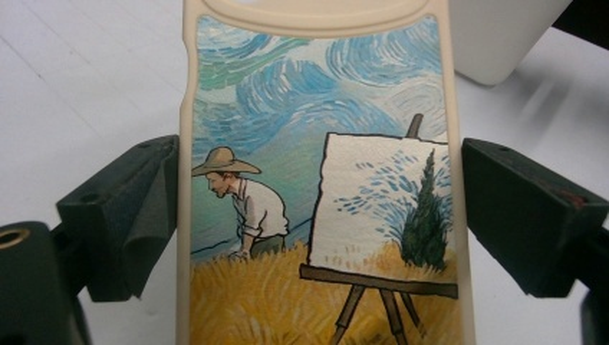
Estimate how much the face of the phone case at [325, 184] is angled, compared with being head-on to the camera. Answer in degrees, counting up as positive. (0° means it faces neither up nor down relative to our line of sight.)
5
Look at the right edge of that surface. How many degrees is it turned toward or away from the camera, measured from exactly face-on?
7 deg away
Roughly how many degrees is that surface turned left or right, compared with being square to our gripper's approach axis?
4 deg right
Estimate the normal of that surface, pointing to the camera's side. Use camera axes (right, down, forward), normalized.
[0.06, -0.13, -0.99]
